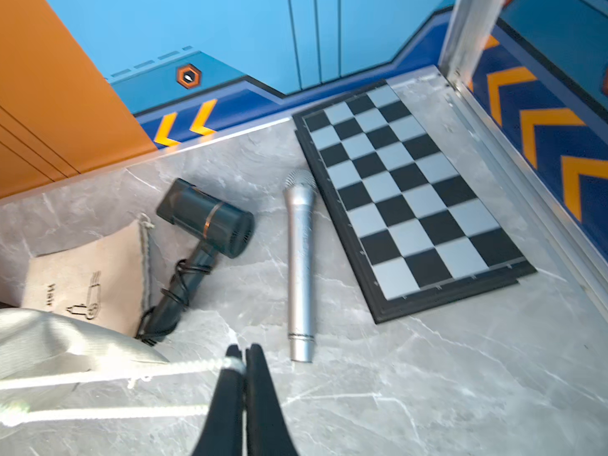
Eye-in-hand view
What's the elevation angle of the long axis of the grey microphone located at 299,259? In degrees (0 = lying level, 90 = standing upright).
4°

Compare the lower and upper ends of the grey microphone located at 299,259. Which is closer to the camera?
the lower end

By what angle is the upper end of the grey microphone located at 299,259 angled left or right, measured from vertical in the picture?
1° left

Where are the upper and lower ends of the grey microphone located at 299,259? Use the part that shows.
299,169 and 300,361

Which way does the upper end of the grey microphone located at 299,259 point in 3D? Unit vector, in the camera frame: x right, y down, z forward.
[-0.01, -0.93, 0.37]

